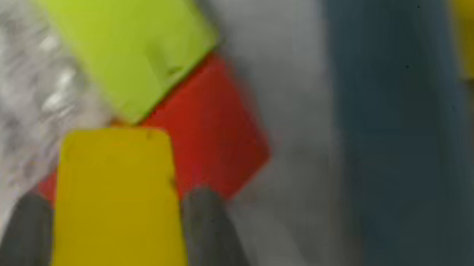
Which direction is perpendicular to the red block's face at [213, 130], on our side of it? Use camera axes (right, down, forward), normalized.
[0.48, 0.22, -0.85]
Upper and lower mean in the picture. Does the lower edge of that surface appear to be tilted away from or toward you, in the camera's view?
away
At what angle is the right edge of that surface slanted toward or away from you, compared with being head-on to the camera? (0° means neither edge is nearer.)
away by 28°
